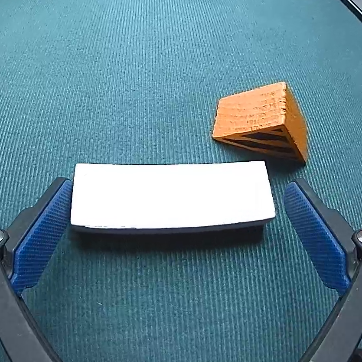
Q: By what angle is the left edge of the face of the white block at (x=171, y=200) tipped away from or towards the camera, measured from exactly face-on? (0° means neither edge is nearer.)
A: 4° towards the camera
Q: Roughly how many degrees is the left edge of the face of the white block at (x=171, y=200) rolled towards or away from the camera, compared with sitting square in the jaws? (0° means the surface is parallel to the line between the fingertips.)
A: 4° towards the camera
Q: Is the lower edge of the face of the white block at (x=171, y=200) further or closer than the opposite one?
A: closer
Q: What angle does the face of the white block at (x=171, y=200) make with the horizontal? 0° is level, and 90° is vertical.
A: 2°
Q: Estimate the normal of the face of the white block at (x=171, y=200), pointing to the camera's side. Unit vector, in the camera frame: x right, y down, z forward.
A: [0.10, -0.38, -0.92]
